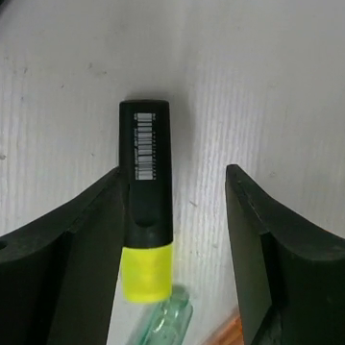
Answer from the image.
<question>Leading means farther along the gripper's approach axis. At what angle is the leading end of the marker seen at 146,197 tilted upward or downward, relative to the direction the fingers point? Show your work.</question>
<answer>Ends: upper 146,100; lower 146,302
Axis, lower to upper (right, down, forward): x=0.01, y=-0.97, z=-0.26
Fingers: x=0.02, y=-0.84, z=0.54
Result: 48 degrees up.</answer>
